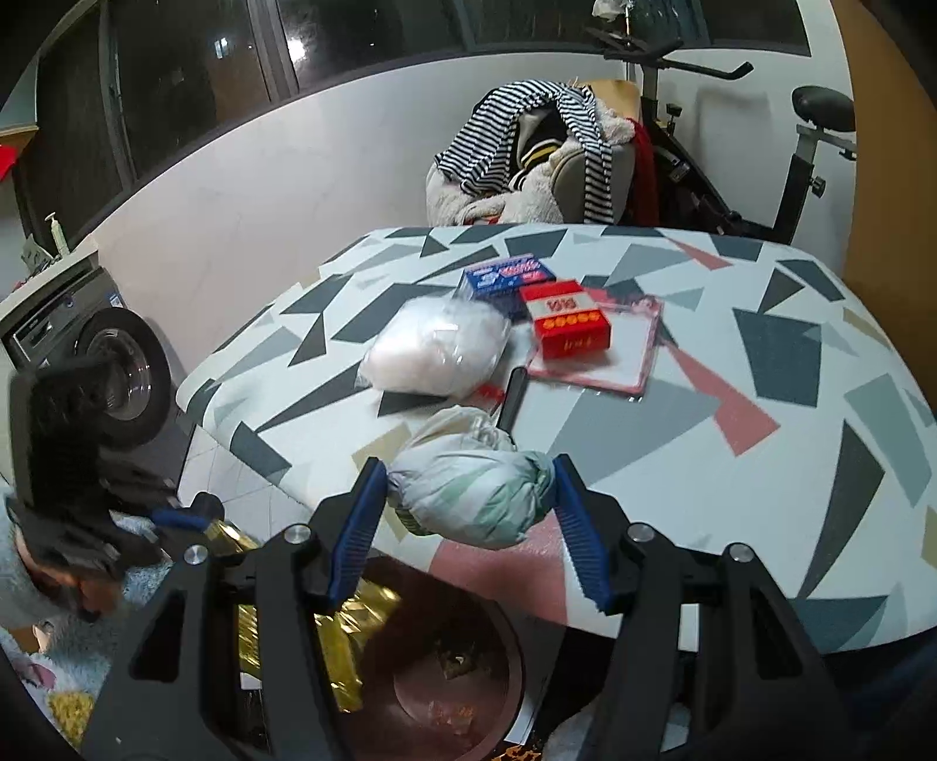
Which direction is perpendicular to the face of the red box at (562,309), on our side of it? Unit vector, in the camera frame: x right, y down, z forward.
x=-0.19, y=-0.75, z=-0.63
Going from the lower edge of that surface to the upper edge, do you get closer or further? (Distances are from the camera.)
Further.
